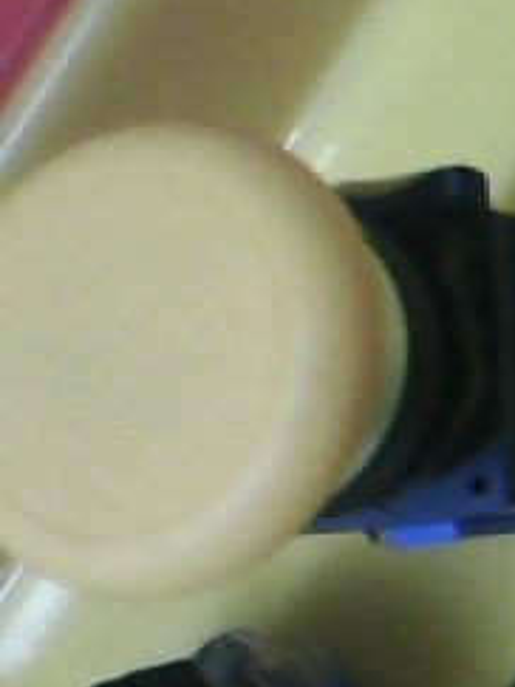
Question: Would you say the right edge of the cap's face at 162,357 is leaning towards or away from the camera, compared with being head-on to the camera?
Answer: towards the camera

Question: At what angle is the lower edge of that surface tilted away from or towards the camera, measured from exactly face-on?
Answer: 7° towards the camera

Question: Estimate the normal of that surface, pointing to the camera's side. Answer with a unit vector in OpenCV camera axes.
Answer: x=-0.54, y=-0.11, z=-0.83

